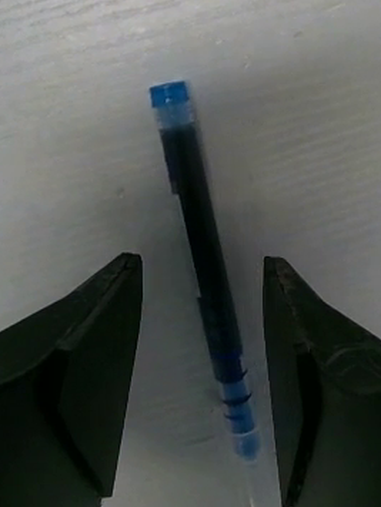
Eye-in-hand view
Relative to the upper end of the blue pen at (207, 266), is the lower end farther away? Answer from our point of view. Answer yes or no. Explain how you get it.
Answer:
Ends: lower (250, 461); upper (168, 82)
Axis, upper to lower (right, down, forward): [0.21, 0.92, 0.34]
Result: Yes.
